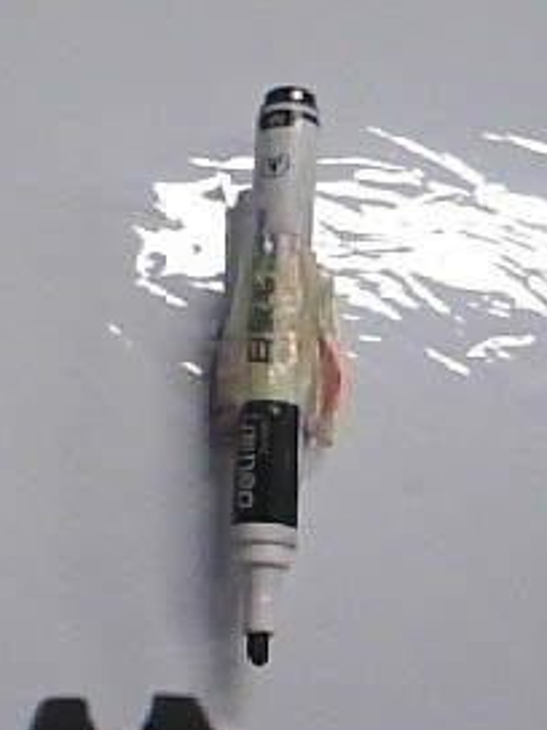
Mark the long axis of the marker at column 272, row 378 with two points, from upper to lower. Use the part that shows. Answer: column 287, row 86 and column 258, row 664
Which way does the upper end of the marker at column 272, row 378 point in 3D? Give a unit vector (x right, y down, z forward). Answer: x=0.04, y=-0.94, z=0.33
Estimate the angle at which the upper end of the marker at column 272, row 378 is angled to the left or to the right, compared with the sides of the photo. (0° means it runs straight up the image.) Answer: To the right by 3°
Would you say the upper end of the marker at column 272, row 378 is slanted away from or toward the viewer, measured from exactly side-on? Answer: Away from the viewer
